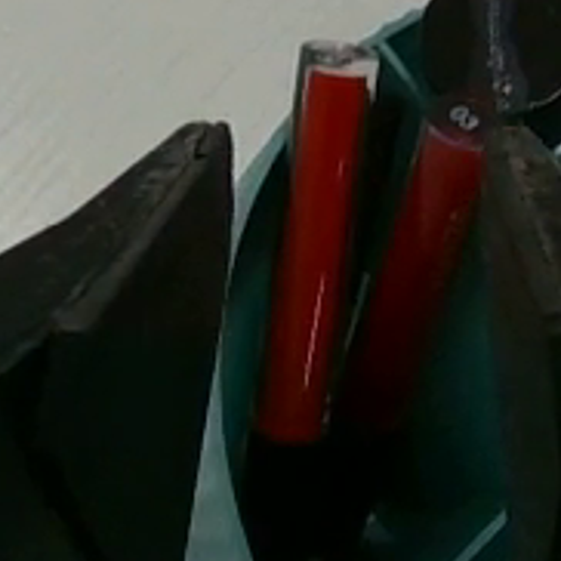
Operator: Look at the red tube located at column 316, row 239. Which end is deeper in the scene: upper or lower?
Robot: Lower.
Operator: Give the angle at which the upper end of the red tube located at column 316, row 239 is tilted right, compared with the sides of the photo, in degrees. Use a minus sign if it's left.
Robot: 7
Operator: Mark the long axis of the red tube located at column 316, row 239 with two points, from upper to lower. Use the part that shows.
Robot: column 340, row 45 and column 290, row 443
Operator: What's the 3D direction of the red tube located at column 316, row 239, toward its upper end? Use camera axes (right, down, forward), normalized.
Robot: (0.11, -0.95, -0.30)
